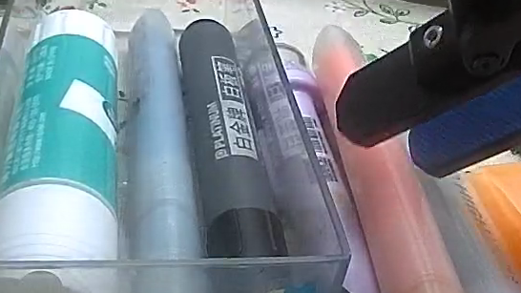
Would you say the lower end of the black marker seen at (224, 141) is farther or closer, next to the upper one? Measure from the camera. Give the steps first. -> Ends: lower (248, 263); upper (198, 20)
Axis, upper to lower (right, down, forward): [0.16, 0.57, -0.81]
Result: Closer.
